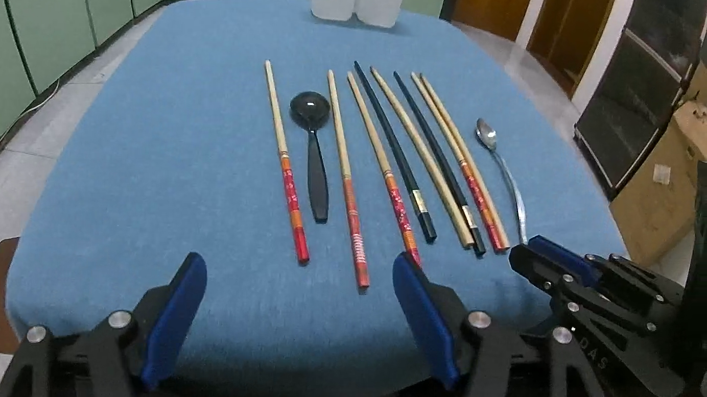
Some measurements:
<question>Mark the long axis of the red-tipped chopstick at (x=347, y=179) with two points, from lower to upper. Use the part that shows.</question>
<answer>(x=362, y=289) and (x=328, y=70)</answer>
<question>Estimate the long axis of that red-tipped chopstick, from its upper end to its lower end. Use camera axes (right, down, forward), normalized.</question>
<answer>[0.13, 0.79, -0.60]</answer>
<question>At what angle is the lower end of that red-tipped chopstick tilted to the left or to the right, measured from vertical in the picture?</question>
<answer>right by 9°</answer>
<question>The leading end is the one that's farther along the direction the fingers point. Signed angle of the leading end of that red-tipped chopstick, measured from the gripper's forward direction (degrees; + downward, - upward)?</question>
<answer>-33</answer>
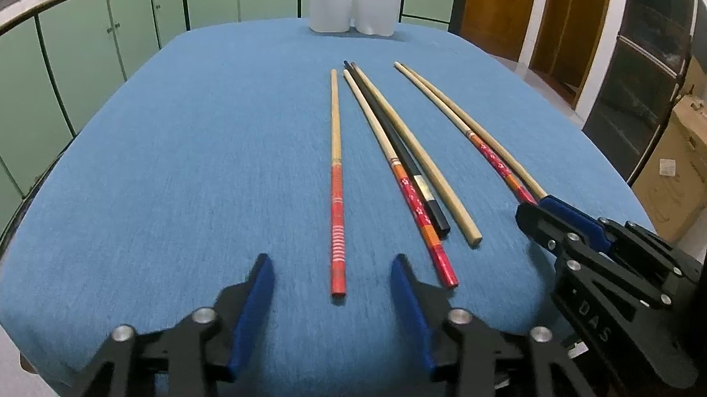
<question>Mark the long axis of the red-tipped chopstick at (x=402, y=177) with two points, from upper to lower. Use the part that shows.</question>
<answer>(x=344, y=70) and (x=451, y=288)</answer>
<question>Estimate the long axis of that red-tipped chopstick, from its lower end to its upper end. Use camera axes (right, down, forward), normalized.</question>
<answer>[-0.22, -0.72, 0.66]</answer>
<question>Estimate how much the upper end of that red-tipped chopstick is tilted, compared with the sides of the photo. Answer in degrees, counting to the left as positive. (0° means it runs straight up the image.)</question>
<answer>26</answer>
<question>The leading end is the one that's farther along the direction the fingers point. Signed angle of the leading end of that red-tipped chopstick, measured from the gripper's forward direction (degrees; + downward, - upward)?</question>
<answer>-30</answer>
